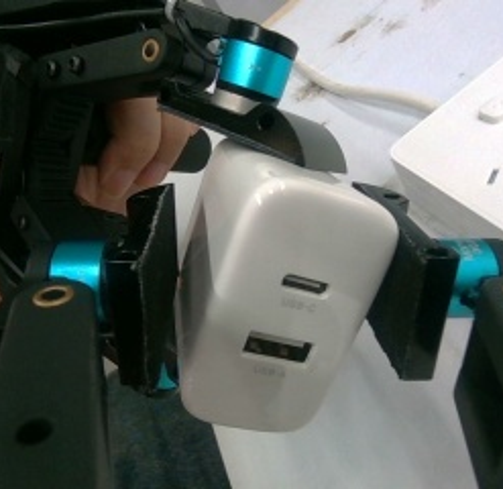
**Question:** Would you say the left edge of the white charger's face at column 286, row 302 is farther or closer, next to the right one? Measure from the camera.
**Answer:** Closer.

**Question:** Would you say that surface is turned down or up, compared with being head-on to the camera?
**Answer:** Down.

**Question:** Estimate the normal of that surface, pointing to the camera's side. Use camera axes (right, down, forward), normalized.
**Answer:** (0.13, 0.31, -0.94)

